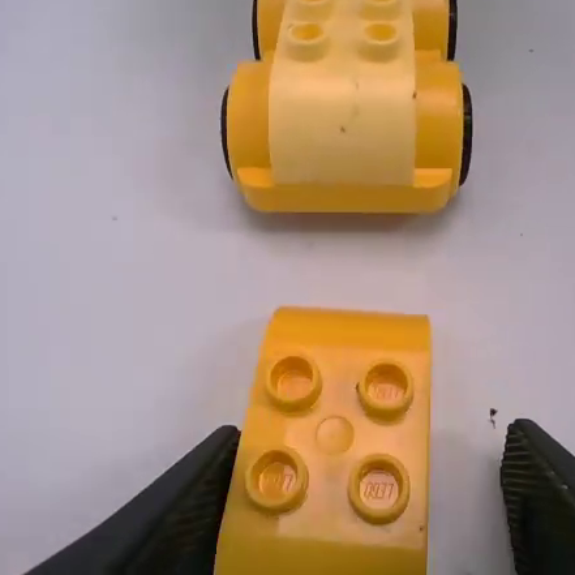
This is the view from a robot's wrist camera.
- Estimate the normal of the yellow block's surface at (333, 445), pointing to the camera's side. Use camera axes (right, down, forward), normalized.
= [-0.12, -0.50, -0.86]
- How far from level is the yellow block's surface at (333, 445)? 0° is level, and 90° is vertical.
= 3 degrees
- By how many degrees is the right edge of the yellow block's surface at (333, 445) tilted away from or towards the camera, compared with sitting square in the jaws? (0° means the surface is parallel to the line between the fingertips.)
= 2 degrees away from the camera
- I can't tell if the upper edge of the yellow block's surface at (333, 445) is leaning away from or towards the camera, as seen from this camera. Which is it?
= away from the camera
